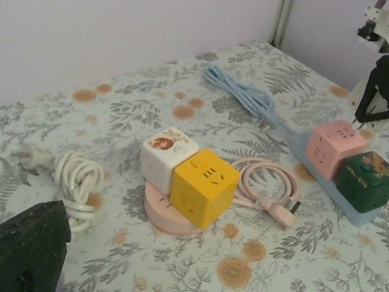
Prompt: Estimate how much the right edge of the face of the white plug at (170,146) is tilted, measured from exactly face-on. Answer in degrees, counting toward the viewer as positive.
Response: -4

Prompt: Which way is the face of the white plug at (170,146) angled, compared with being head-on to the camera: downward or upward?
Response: Up.

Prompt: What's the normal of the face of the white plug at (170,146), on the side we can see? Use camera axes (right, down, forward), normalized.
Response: (0.09, -0.73, -0.68)

